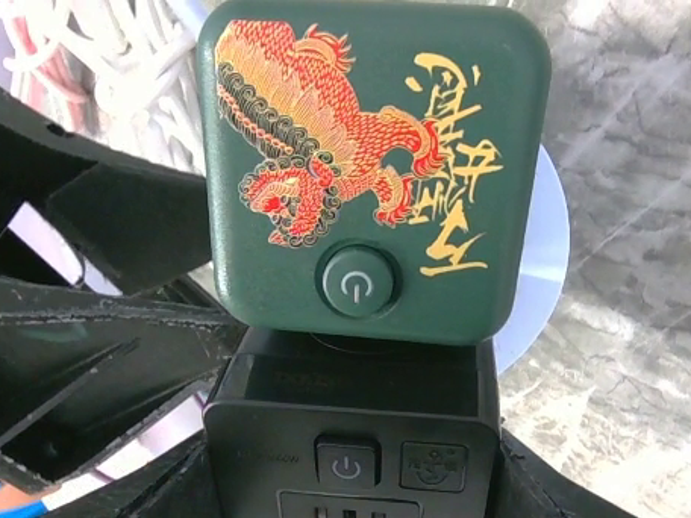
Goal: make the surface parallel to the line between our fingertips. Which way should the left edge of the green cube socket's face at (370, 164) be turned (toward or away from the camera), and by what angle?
turn it toward the camera by 8°

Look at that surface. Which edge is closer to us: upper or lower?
upper

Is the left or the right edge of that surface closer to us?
right

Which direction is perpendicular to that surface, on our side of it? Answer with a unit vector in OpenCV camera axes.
x=-0.20, y=0.29, z=-0.94

